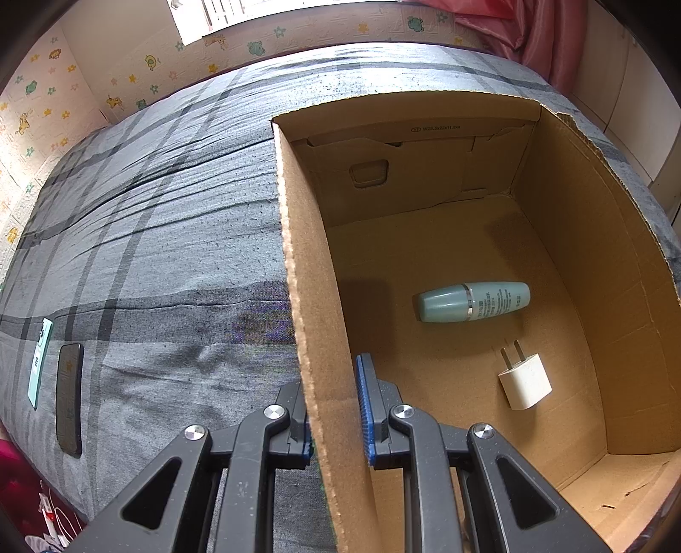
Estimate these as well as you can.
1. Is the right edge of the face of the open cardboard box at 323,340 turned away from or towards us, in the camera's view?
away
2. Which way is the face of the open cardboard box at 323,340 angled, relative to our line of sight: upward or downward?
up
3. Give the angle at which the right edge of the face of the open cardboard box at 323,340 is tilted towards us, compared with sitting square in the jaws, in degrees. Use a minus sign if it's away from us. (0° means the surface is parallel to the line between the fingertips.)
-65
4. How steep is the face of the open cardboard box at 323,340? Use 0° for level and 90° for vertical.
75 degrees
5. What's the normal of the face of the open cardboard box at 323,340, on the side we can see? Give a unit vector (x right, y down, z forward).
x=0.92, y=-0.33, z=-0.22
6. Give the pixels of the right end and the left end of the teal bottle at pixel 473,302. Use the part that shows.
531,295 and 415,309
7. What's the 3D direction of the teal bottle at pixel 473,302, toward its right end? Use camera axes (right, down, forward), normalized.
x=0.99, y=-0.10, z=-0.07
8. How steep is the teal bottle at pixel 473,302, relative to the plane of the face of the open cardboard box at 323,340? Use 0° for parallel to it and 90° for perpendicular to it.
73 degrees
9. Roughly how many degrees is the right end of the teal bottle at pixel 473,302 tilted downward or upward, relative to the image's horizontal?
7 degrees up
